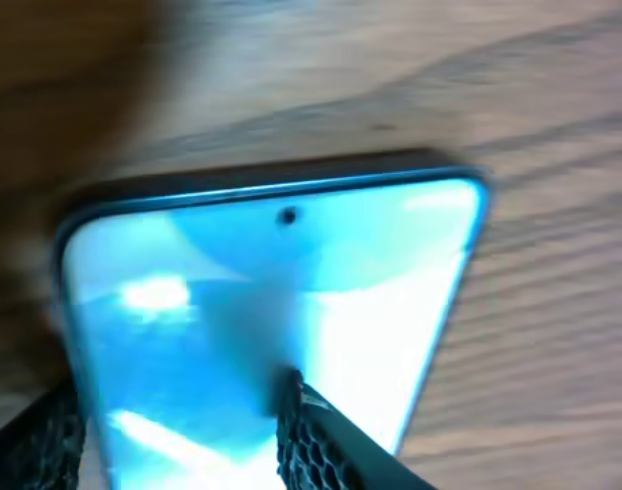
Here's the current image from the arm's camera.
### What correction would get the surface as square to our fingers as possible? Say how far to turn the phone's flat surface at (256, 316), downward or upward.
Turn it upward by 5°

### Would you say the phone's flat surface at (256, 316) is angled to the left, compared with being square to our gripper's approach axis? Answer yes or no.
No

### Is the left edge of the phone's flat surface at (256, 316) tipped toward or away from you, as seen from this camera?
Toward me

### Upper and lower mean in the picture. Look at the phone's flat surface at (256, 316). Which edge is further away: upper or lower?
The lower edge

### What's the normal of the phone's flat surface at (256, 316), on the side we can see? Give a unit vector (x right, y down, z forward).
x=0.38, y=0.50, z=-0.78

